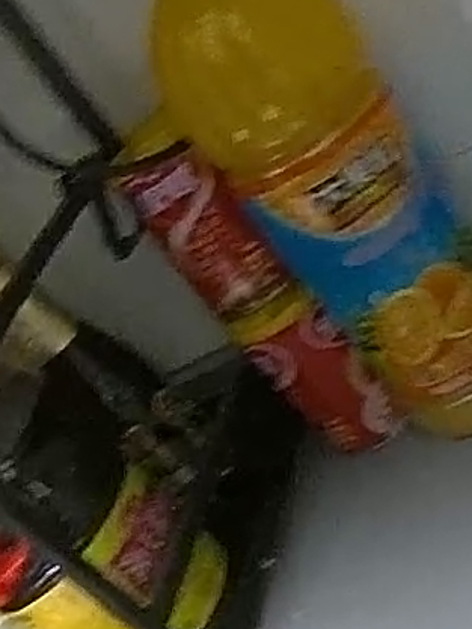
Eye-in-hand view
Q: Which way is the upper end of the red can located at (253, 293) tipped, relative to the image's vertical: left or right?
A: Left.
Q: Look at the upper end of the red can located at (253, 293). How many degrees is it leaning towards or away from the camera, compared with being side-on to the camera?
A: 15 degrees towards the camera.
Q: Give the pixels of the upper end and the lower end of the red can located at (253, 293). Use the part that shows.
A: (134, 136) and (377, 448)
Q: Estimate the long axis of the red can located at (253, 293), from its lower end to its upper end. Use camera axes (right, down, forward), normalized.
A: [-0.62, -0.74, -0.25]
